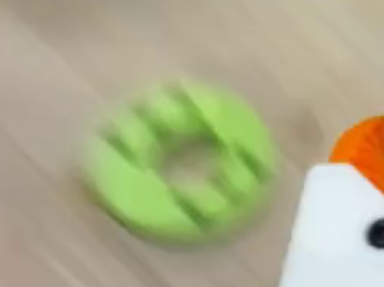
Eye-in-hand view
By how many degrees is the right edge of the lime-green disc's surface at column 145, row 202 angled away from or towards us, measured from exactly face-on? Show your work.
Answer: Normal (right, down, forward): (0.06, -0.38, -0.92)
Result: 0 degrees
